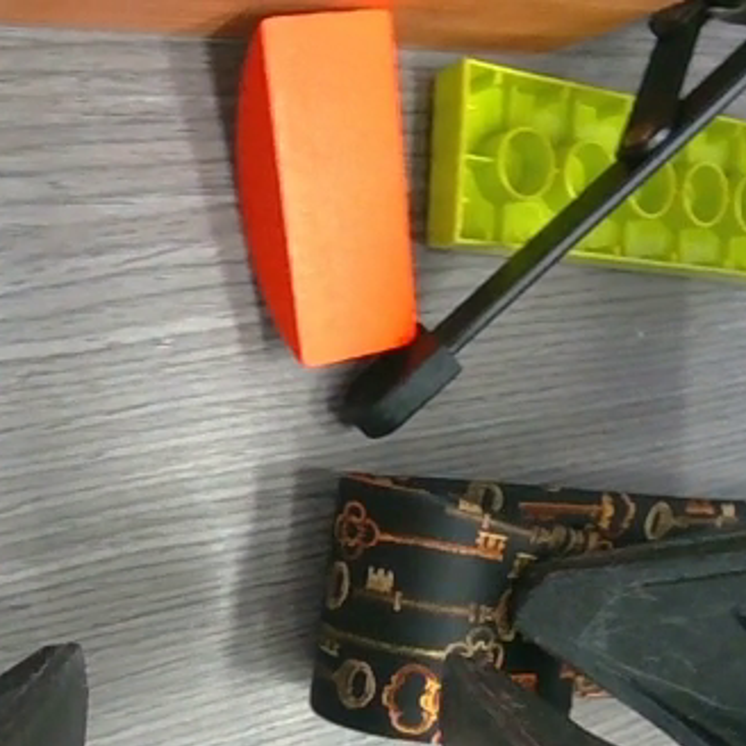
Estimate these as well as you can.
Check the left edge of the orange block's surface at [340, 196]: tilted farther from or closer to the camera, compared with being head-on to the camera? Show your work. Normal (right, down, forward): x=0.54, y=0.13, z=-0.83
Result: closer
